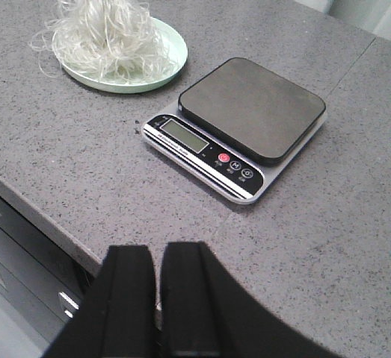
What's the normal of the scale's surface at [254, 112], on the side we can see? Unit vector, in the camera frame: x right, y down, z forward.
x=0.20, y=-0.61, z=-0.77
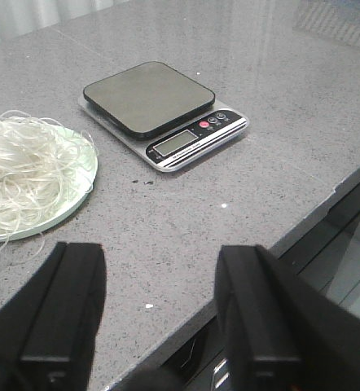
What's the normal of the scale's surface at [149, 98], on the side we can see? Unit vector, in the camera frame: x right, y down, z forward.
x=0.02, y=-0.70, z=-0.71
